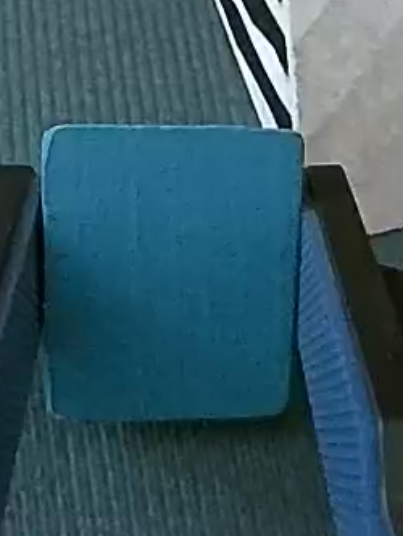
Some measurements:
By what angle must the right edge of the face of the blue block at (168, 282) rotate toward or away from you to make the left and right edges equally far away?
Turn it 3° toward me

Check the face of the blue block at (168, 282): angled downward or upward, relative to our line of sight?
Down

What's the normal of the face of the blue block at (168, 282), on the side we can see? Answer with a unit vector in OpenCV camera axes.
(0.09, 0.38, -0.92)

